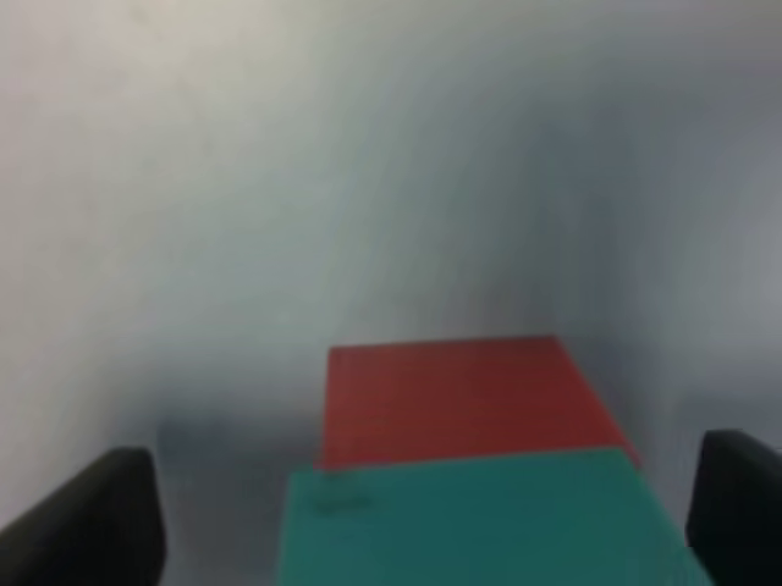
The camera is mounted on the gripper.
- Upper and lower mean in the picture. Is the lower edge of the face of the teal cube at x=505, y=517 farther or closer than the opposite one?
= closer
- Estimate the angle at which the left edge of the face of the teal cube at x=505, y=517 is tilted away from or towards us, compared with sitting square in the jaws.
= away from us by 1 degree
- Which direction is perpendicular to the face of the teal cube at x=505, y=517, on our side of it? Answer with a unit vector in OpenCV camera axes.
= [0.01, -0.93, -0.36]
